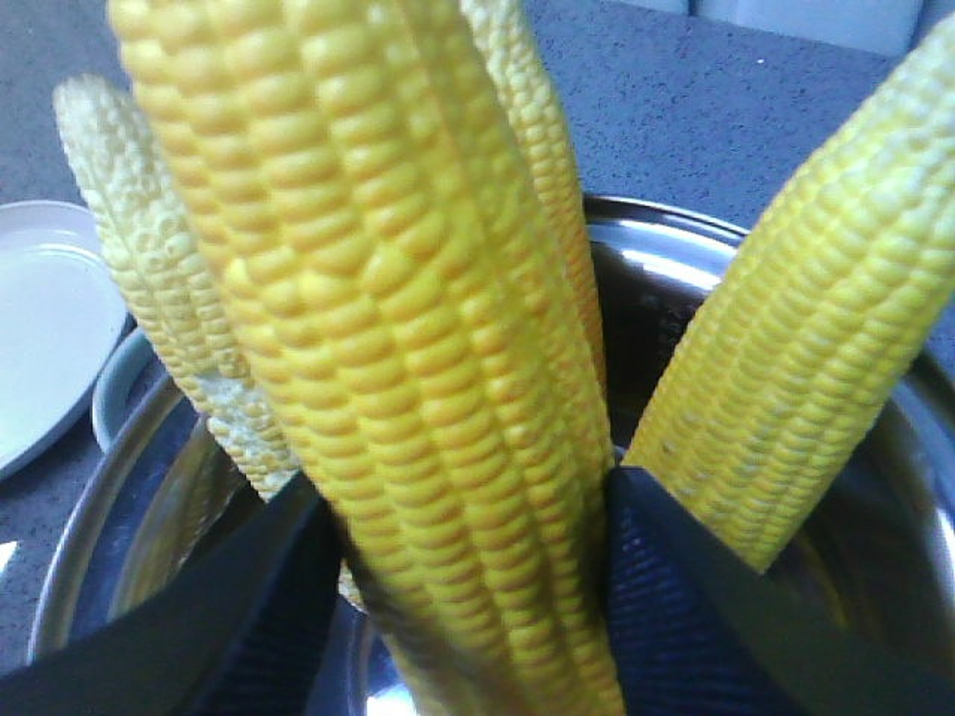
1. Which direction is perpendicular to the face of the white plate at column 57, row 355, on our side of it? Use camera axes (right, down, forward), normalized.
[-0.21, -0.50, -0.84]
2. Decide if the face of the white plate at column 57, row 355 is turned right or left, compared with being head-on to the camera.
left
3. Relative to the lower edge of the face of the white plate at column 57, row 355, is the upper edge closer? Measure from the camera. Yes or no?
no
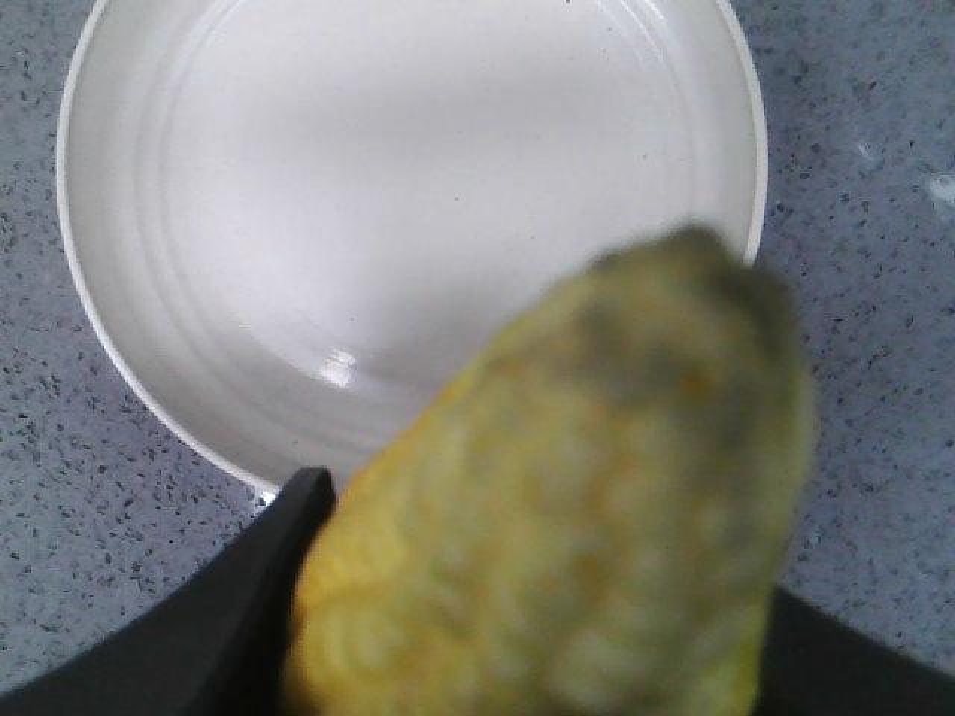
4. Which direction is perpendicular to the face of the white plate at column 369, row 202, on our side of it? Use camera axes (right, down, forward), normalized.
[0.01, 0.06, -1.00]
